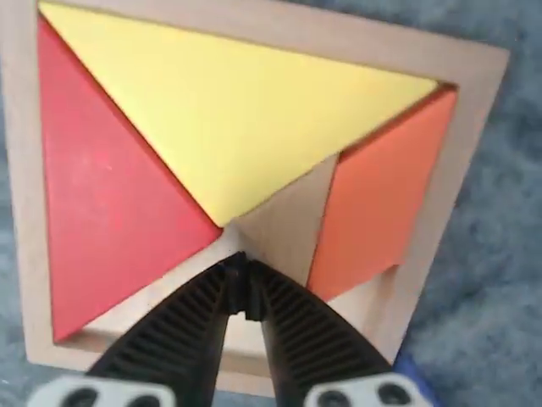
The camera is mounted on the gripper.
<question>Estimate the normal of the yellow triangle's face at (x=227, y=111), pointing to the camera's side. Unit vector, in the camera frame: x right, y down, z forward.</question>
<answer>[0.00, 0.39, -0.92]</answer>
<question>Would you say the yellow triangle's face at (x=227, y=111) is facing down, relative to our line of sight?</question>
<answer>yes</answer>
